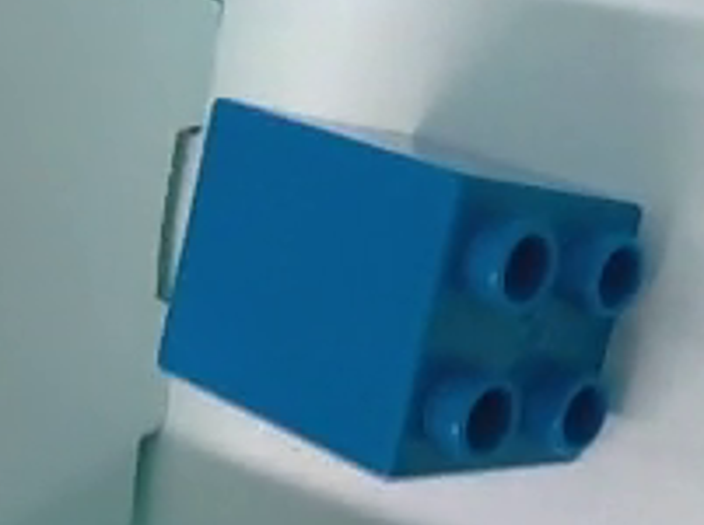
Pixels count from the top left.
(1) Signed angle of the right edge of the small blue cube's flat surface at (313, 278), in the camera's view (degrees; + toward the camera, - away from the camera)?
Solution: 47
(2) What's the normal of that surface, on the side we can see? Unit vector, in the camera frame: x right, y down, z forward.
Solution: (-0.71, -0.06, -0.70)
